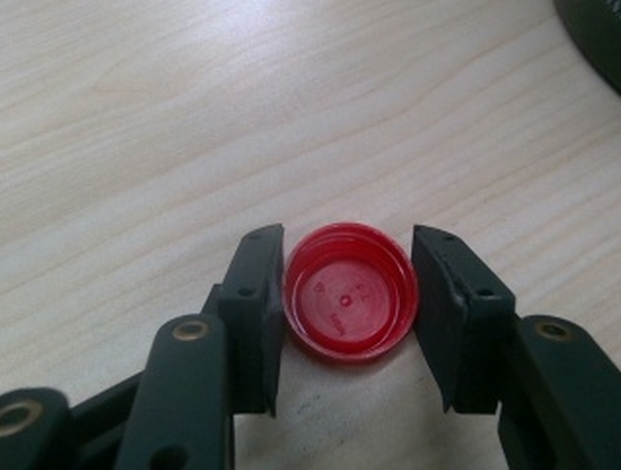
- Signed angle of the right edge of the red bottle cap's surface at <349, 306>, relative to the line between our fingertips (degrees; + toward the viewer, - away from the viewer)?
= 0
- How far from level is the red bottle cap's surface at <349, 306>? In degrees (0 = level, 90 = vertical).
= 1 deg
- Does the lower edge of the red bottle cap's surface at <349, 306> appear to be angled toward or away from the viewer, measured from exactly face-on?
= Toward
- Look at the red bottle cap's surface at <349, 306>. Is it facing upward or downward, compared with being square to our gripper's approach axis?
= Up
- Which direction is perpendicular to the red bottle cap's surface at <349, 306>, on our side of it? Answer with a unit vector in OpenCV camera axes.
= x=0.01, y=-0.42, z=-0.91
